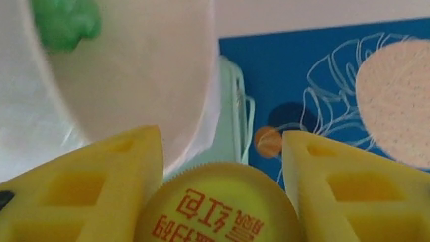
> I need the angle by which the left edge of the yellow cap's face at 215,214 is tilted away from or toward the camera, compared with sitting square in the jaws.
1° toward.
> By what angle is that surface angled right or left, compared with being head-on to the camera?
0°.
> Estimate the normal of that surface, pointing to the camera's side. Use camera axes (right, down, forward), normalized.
[-0.01, -0.32, -0.95]
